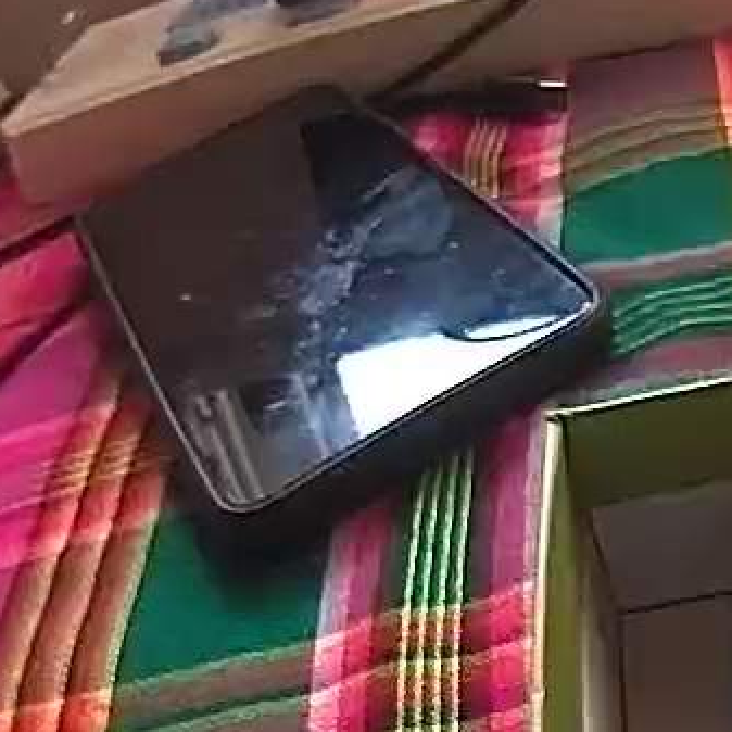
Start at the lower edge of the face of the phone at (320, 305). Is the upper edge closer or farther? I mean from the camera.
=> farther
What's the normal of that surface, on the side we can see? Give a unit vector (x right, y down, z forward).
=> (-0.32, -0.78, -0.53)
